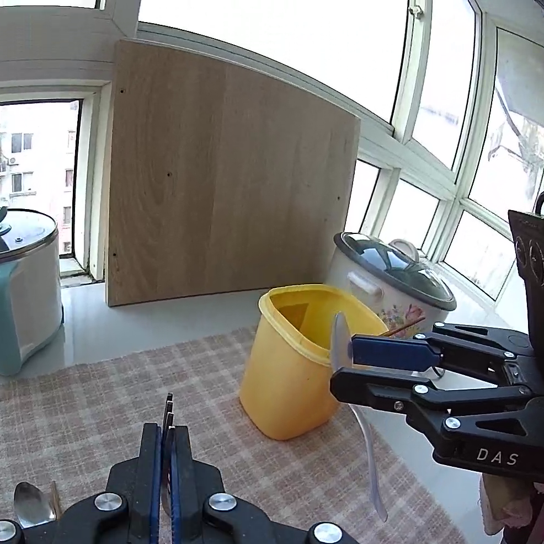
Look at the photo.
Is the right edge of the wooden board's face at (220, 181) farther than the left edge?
Yes

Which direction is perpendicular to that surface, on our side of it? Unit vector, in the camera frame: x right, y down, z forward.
x=0.66, y=0.34, z=-0.67

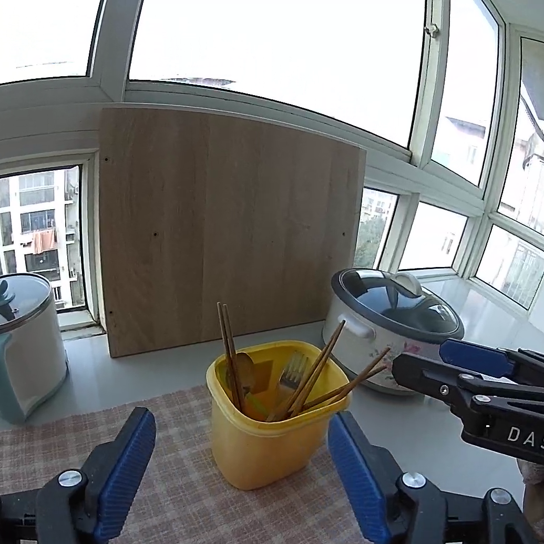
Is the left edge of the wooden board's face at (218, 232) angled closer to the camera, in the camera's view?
Yes

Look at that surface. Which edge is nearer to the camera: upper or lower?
The upper edge

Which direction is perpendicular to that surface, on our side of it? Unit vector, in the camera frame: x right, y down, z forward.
x=0.56, y=0.25, z=-0.79

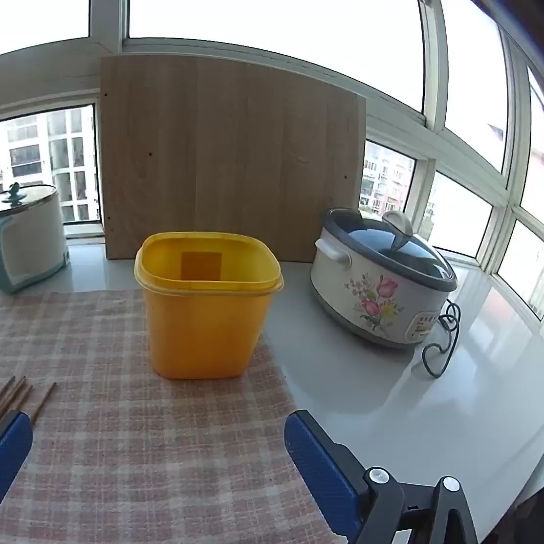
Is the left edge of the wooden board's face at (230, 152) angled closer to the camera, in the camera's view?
Yes

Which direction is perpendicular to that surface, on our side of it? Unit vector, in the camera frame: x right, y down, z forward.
x=0.36, y=0.37, z=-0.86

